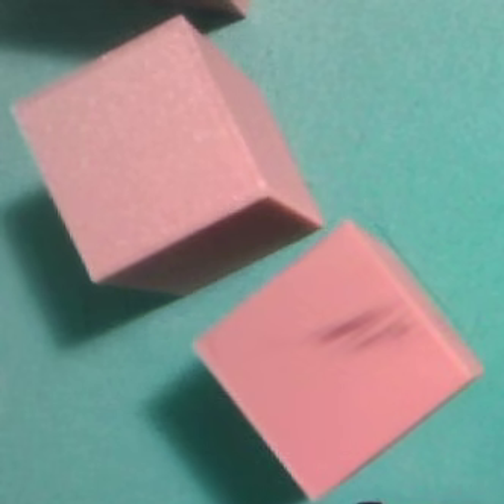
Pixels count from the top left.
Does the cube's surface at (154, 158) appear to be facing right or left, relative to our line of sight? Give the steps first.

Normal (right, down, forward): [-0.38, -0.12, -0.92]
Result: Left

